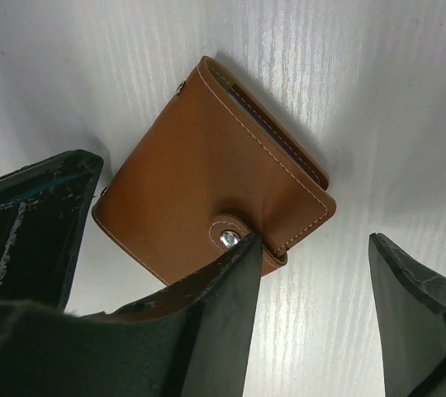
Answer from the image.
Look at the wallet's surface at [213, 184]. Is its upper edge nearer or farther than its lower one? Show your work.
Normal (right, down, forward): [-0.45, 0.43, -0.79]
Result: nearer
